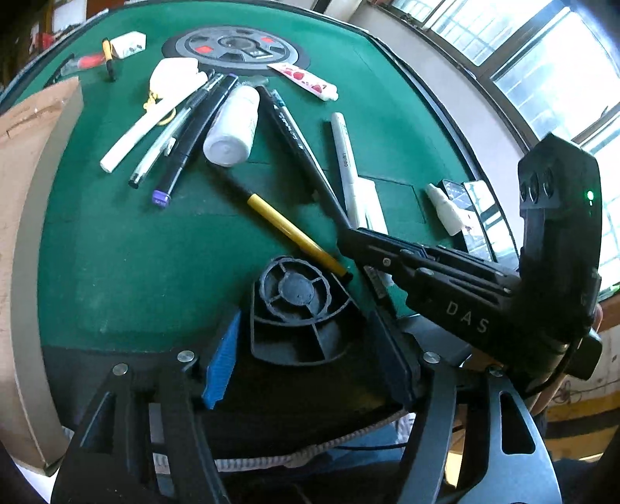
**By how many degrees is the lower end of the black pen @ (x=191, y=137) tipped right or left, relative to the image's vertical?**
30 degrees left

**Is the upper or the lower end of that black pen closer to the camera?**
lower

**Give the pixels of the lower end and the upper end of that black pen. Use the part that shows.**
(x=158, y=205) and (x=233, y=74)

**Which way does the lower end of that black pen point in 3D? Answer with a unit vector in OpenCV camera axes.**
(-0.15, 0.94, -0.32)

